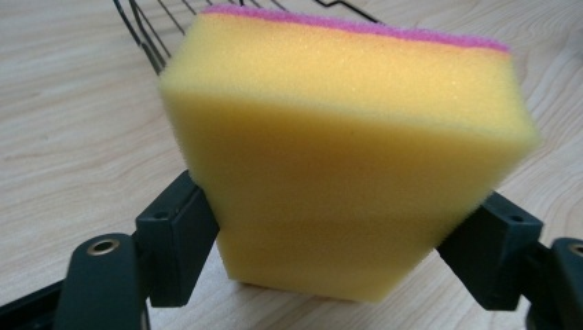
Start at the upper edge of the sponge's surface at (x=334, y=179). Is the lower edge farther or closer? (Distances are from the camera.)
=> Farther.
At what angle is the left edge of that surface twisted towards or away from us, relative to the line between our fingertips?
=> Away by 8 degrees.
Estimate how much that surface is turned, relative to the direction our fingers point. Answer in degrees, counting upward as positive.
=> -32
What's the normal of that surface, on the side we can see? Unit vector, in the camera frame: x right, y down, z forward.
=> (-0.15, 0.76, -0.63)
